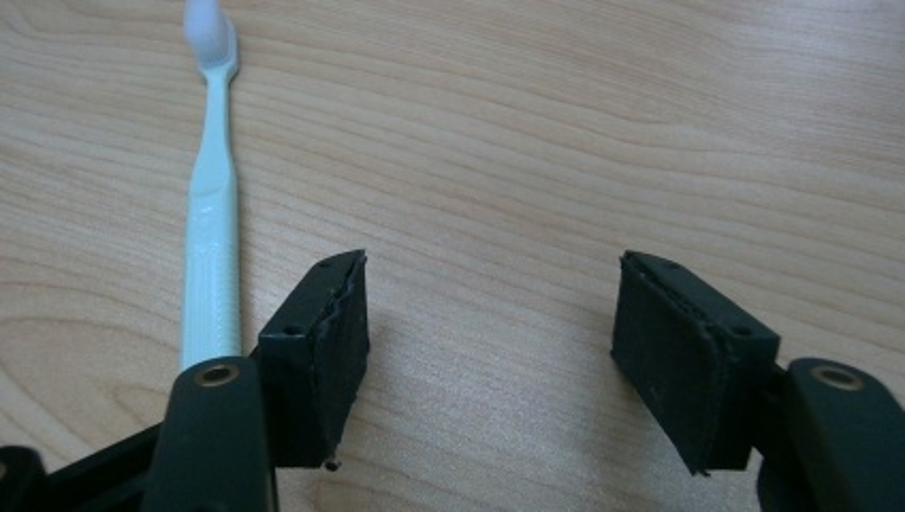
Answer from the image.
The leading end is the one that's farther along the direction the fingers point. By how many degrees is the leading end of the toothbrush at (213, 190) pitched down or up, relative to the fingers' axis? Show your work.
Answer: Ends: upper (220, 2); lower (208, 365)
Axis, lower to upper (right, down, forward): [-0.24, -0.83, 0.51]
Fingers: [-0.01, -0.31, 0.95]
Result: 40° up
